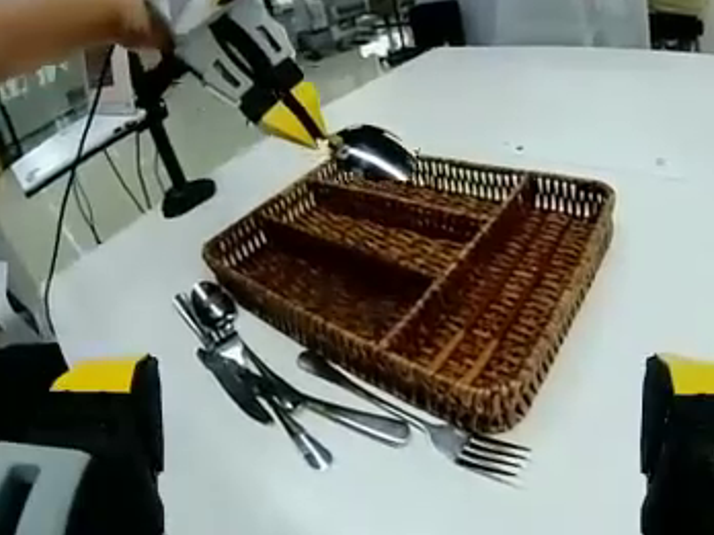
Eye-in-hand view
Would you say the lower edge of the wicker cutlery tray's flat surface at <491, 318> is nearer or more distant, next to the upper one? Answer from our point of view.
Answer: Nearer.
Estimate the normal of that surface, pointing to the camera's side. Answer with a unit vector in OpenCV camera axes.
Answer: x=-0.26, y=-0.74, z=-0.62
